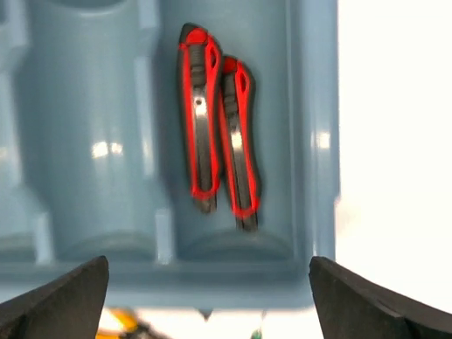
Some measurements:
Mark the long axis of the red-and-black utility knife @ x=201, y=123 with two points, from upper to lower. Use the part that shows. x=196, y=23 and x=206, y=212
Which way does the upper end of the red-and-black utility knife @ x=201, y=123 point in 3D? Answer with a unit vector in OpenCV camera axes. x=-0.04, y=-1.00, z=-0.08
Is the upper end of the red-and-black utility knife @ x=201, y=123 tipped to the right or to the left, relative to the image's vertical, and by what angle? 3 deg left.
